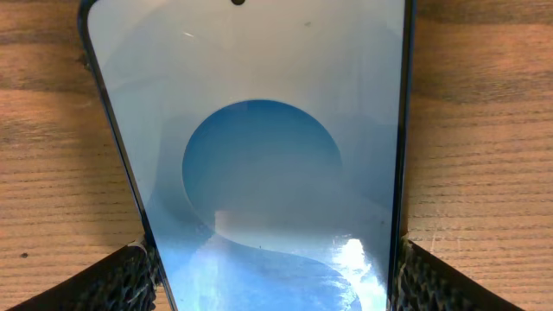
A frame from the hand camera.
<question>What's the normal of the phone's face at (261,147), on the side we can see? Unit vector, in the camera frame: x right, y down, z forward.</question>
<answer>(-0.02, 0.37, -0.93)</answer>
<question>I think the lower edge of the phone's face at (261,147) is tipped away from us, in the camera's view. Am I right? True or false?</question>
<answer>true</answer>
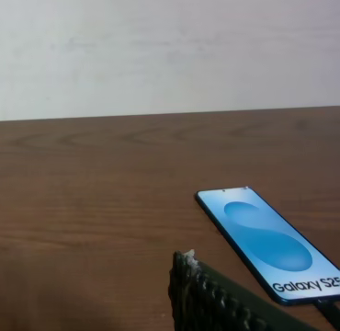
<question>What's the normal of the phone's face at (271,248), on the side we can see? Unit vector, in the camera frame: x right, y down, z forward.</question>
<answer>(0.14, -0.84, -0.53)</answer>
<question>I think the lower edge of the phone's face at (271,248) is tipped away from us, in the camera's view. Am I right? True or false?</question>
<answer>false</answer>
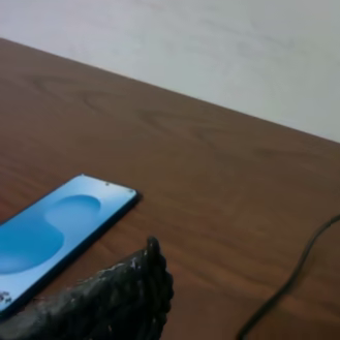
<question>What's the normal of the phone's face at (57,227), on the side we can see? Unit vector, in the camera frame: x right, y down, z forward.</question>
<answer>(-0.05, -0.81, -0.58)</answer>
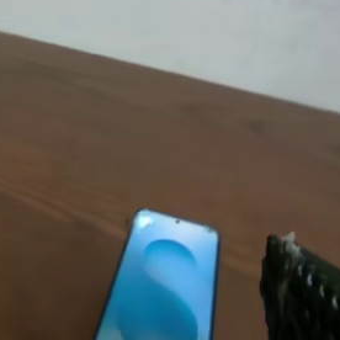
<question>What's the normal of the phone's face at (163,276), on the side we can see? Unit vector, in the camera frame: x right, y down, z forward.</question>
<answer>(0.19, -0.74, -0.64)</answer>
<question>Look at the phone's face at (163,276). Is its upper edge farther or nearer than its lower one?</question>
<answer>farther</answer>
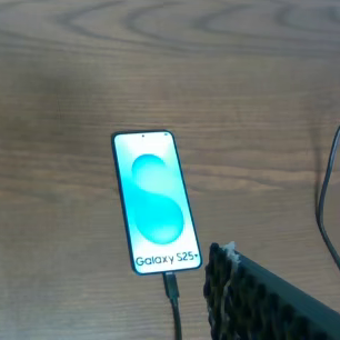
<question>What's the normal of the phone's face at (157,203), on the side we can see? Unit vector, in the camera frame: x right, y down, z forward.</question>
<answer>(0.35, -0.31, -0.88)</answer>
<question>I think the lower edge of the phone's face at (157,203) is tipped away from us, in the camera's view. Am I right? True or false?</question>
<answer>false</answer>
